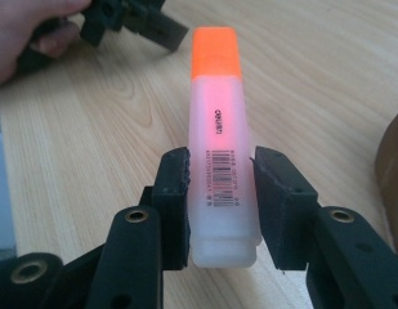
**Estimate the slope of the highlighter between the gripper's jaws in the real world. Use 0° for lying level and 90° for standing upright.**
11 deg.

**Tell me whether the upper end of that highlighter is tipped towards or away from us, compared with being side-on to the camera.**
Away.

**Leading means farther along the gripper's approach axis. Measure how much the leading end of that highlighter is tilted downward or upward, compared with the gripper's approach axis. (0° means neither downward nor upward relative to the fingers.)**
45 deg up.

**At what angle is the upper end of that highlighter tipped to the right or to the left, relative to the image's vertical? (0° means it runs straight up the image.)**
2 deg left.

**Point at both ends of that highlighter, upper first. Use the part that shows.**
214,26 and 223,267

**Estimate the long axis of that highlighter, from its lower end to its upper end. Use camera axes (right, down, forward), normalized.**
[0.00, -0.89, 0.45]

